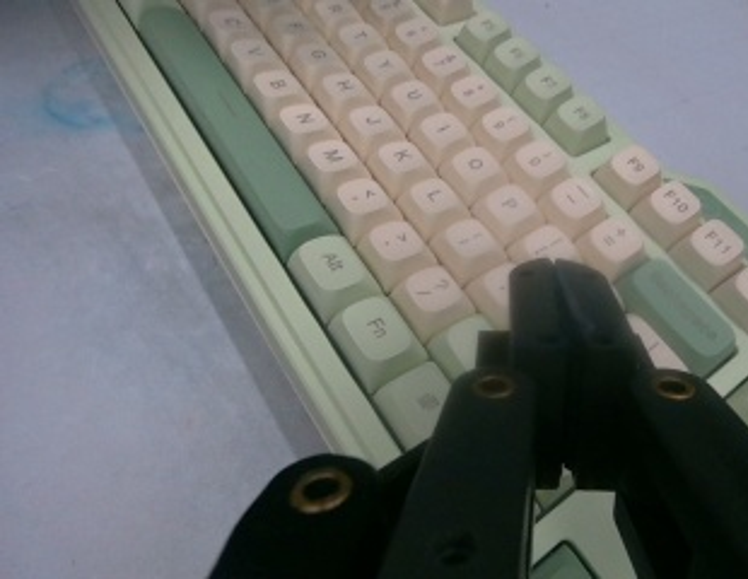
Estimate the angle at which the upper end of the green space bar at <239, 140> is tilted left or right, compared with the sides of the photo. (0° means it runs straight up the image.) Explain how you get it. Ends: upper <151, 8>; lower <310, 247>
Result: left by 34°
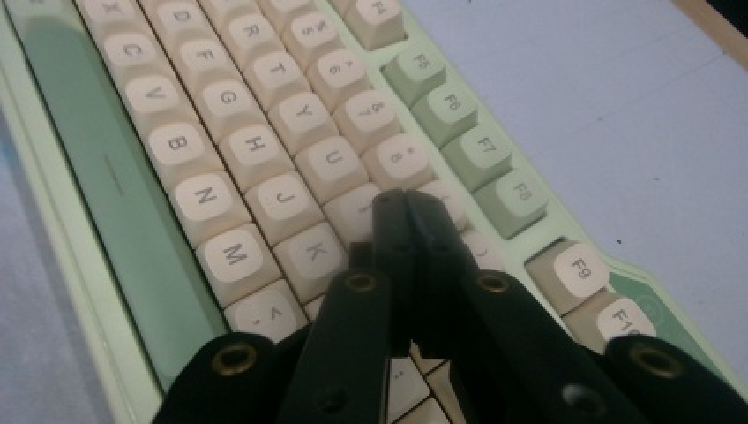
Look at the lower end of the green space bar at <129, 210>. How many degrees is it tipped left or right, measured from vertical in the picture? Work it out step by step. Ends: lower <198, 370>; upper <48, 19>
Result: right by 23°
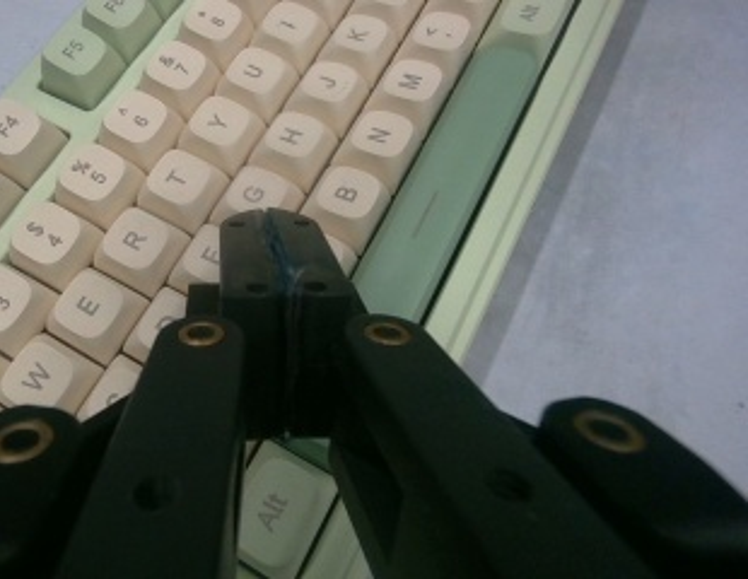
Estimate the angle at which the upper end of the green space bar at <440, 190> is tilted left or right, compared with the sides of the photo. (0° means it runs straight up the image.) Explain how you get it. Ends: upper <514, 46>; lower <377, 313>
Result: right by 27°
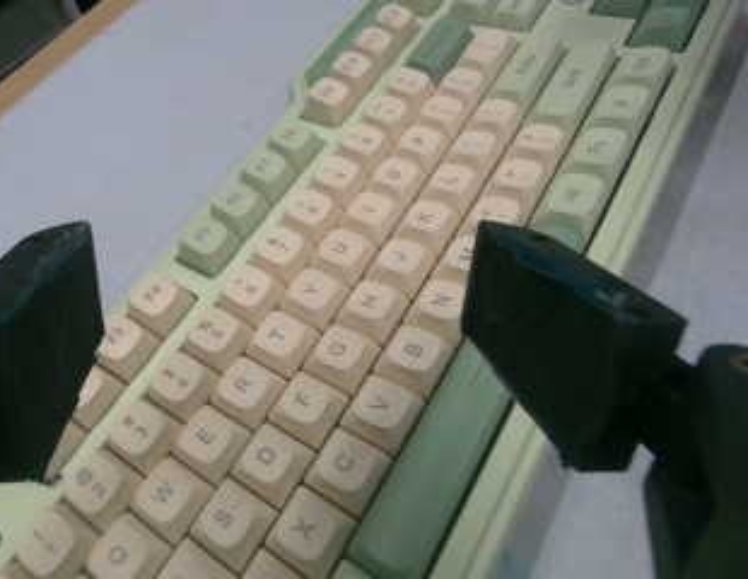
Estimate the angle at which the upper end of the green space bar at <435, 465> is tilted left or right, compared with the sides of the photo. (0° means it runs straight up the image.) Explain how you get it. Ends: upper <494, 357>; lower <372, 577>
Result: right by 29°
